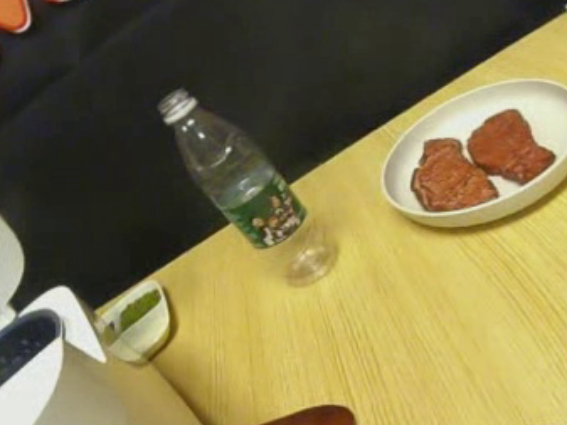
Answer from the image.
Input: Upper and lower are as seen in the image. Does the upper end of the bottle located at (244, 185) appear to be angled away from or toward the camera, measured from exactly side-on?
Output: Toward
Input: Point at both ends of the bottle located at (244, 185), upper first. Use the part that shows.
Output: (163, 98) and (326, 272)
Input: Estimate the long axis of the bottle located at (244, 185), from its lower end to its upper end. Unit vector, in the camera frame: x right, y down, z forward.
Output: x=-0.60, y=-0.74, z=-0.32
